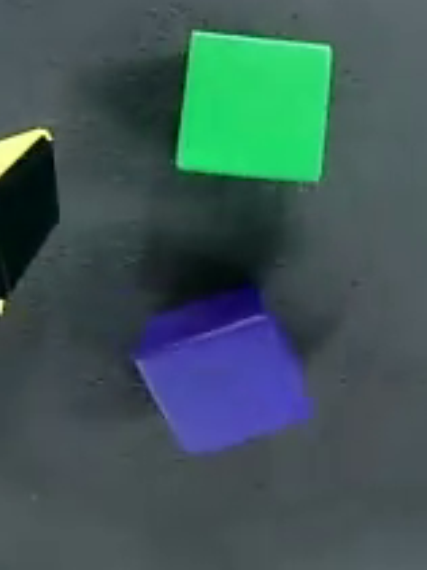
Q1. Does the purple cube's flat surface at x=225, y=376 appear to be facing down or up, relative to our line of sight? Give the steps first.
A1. Normal (right, down, forward): (-0.01, 0.26, -0.97)
Result: Down

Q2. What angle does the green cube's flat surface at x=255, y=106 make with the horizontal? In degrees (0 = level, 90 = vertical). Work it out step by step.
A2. Normal (right, down, forward): (-0.02, 0.26, -0.97)
Up: (-0.03, 0.27, -0.96)
Result: 1 degree

